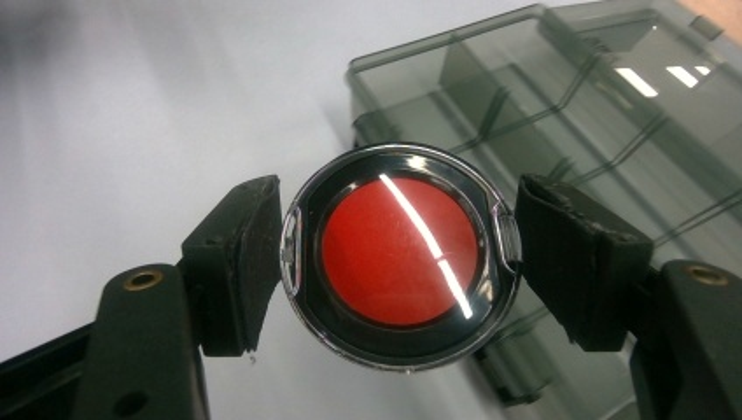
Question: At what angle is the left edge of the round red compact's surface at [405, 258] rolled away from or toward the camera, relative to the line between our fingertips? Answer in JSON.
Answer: {"direction": "away", "degrees": 1}

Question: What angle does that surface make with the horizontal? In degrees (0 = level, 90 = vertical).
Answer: 14 degrees

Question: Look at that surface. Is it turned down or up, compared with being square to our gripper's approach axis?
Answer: up

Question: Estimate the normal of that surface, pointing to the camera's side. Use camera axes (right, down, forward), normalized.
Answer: [-0.01, -0.26, -0.97]

